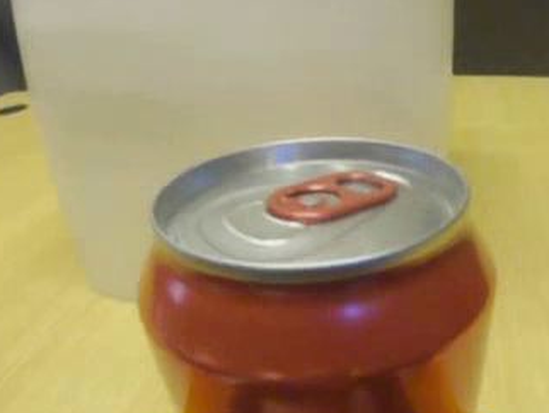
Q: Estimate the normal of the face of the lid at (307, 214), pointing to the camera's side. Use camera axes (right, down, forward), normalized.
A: x=-0.12, y=-0.87, z=-0.47
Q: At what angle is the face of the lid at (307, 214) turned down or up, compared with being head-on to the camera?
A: 60 degrees up.
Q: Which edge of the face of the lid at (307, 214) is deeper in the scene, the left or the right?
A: Left.
